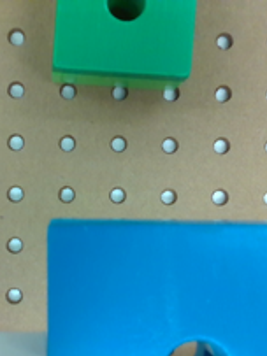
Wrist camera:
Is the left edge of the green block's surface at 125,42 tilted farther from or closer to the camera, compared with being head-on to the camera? closer
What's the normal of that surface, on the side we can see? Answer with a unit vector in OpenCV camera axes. (0.18, -0.01, -0.98)
